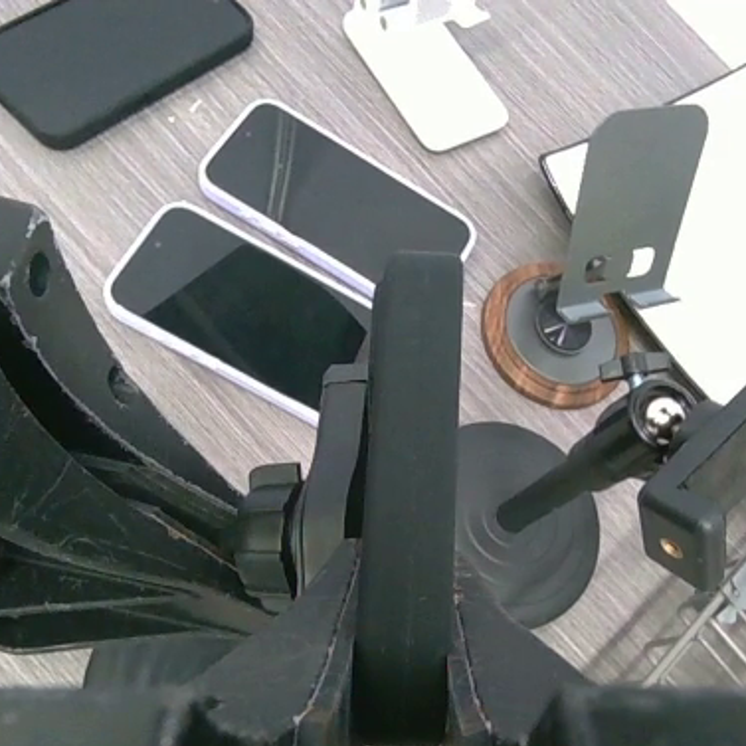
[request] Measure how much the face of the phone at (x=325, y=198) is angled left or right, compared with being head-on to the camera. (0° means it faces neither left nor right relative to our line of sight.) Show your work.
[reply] Normal (right, down, forward): (0.21, -0.41, -0.89)
Result: 11° right
